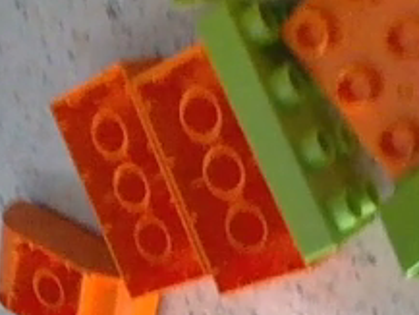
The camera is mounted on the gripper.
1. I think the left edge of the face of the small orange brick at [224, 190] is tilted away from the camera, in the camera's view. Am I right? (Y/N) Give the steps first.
Normal (right, down, forward): [-0.55, 0.14, -0.82]
Result: Y
